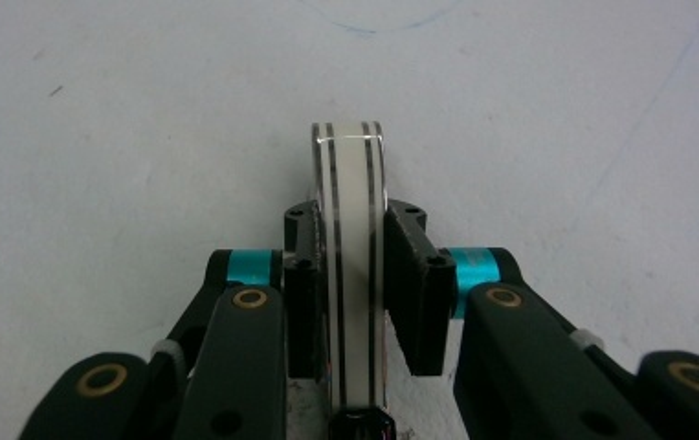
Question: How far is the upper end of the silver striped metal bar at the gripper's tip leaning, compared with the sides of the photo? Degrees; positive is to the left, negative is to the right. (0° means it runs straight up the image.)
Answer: 2

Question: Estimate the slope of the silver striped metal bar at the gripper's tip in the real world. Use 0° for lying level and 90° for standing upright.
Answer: 19°

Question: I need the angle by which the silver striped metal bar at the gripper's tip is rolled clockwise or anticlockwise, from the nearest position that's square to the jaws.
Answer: anticlockwise by 3°

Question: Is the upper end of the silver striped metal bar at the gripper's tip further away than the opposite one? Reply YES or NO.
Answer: NO

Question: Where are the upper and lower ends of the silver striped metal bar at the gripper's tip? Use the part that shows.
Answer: (x=350, y=122) and (x=359, y=410)

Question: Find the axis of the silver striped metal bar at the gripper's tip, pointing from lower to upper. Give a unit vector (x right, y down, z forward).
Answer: (-0.03, -1.00, -0.07)

